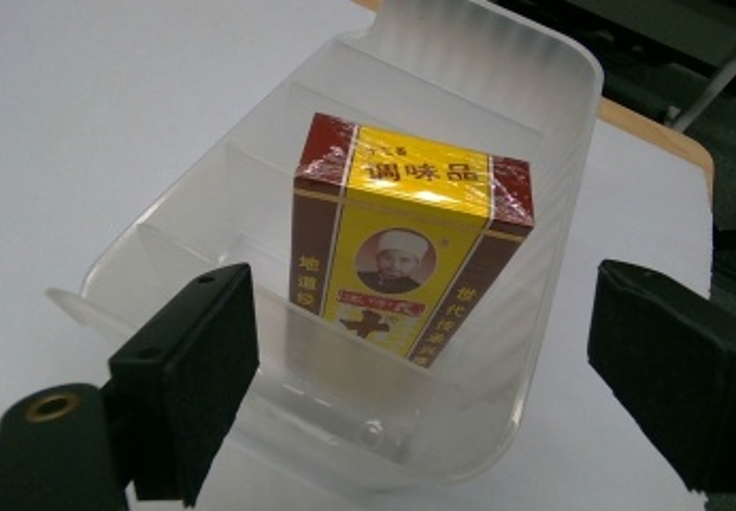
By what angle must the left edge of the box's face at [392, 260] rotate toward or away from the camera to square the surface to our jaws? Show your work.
Normal (right, down, forward): x=-0.14, y=0.81, z=-0.57
Line between the fingertips: x=1.00, y=0.01, z=-0.03
Result: turn it toward the camera by 7°
